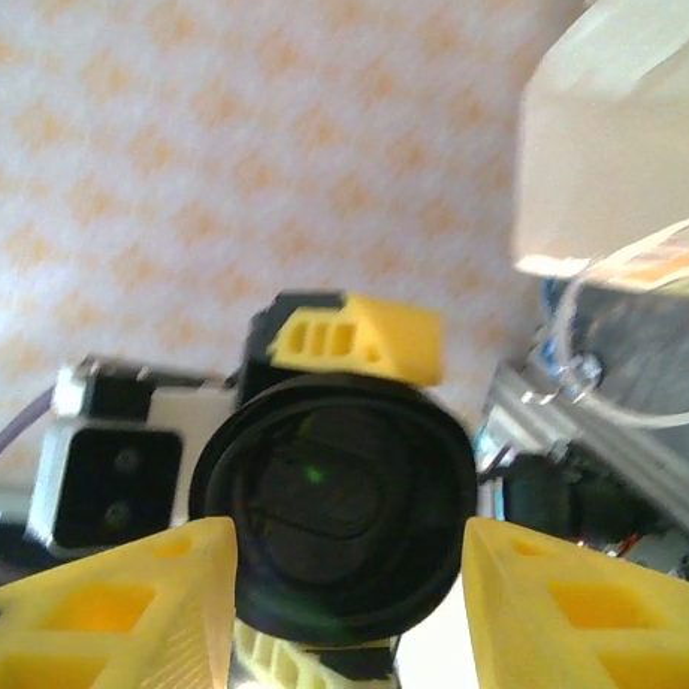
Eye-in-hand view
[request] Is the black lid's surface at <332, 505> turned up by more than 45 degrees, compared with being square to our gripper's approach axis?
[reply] no
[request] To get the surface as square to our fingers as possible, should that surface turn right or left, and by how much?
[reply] turn it 7 degrees left
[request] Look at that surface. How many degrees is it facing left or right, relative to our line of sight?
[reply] 4 degrees right
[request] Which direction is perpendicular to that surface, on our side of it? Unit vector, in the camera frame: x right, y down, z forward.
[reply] (0.09, -0.03, -0.99)
